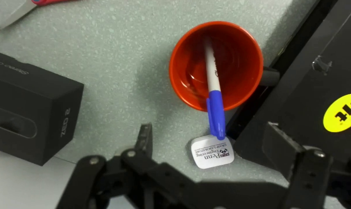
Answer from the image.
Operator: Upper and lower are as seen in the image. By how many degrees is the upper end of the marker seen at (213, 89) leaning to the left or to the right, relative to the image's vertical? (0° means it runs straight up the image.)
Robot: left by 6°
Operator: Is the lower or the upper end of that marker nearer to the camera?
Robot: lower
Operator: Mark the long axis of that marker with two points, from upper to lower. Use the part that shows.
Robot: (208, 37) and (219, 140)
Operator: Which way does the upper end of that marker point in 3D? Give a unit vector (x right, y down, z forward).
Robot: [0.00, -0.87, 0.49]
